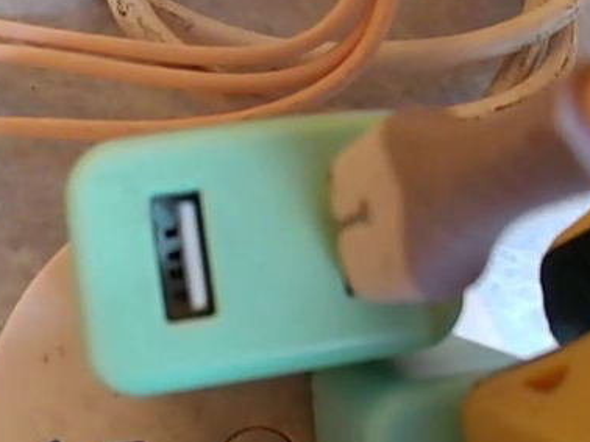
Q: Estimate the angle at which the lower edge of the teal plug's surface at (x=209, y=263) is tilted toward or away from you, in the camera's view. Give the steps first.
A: Normal (right, down, forward): x=0.16, y=-0.12, z=-0.98
Result: 3 degrees toward
